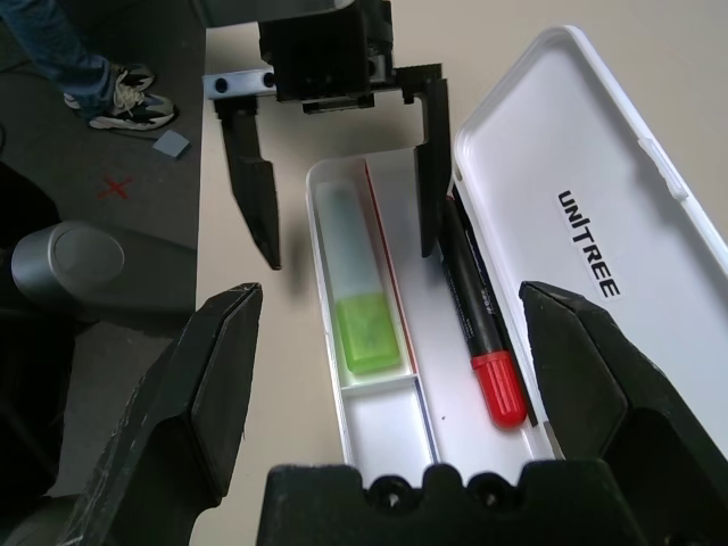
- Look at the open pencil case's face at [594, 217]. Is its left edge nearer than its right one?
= no
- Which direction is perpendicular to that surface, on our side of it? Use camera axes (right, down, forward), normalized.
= (-0.91, -0.04, -0.41)
